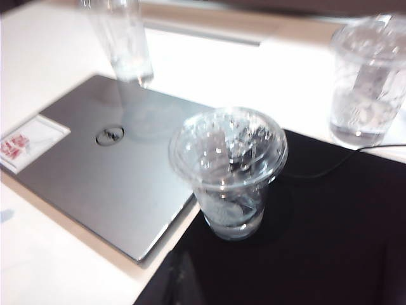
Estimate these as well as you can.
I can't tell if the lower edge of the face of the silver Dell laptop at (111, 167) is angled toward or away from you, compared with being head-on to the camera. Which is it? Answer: Toward me
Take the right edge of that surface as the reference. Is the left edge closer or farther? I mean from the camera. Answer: Farther
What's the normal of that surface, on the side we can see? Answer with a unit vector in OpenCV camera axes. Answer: (-0.14, -0.69, -0.71)
